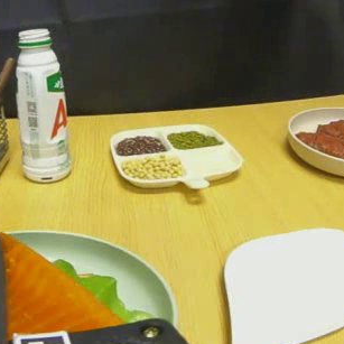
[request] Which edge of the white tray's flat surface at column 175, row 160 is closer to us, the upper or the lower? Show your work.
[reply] Normal (right, down, forward): [0.06, -0.85, -0.52]
Result: lower
